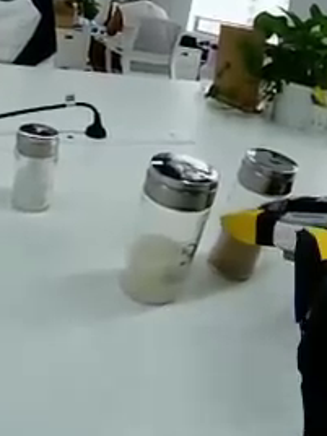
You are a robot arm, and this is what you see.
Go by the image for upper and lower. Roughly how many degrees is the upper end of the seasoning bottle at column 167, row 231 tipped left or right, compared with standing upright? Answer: right by 1°
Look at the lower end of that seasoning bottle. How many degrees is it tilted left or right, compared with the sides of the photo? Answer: left by 19°
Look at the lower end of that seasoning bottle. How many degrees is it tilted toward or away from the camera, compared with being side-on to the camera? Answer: away from the camera by 34°
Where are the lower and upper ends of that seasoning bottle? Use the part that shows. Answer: column 141, row 303 and column 190, row 157
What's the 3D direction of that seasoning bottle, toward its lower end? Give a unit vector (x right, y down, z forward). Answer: [-0.25, 0.83, 0.50]
